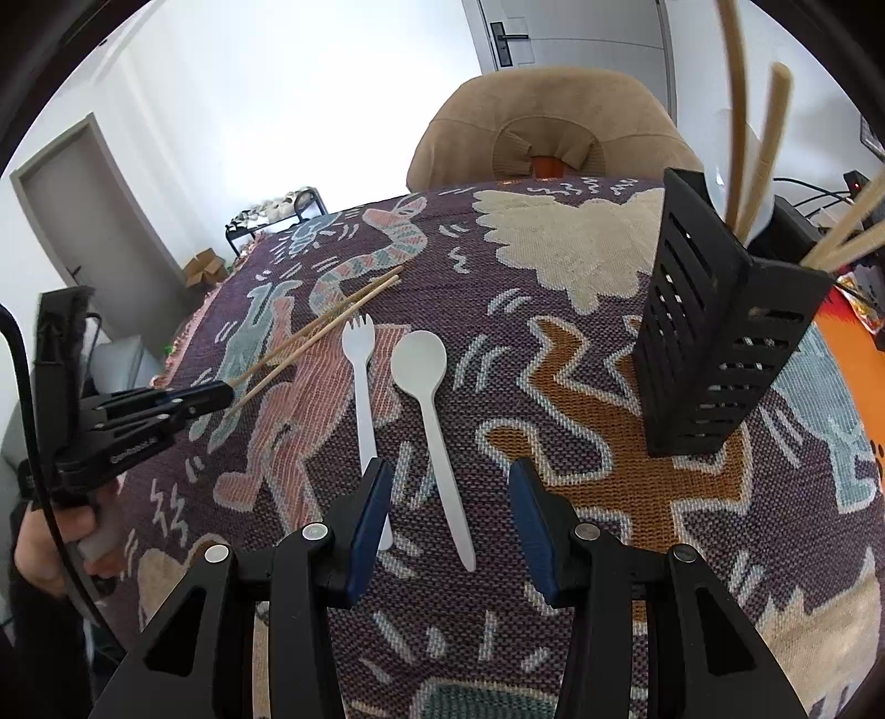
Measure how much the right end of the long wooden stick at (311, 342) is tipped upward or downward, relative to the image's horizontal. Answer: 39 degrees upward
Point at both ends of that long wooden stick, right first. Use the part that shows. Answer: (398, 276) and (229, 414)
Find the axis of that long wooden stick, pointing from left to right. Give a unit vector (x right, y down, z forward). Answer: [0.70, -0.62, 0.36]
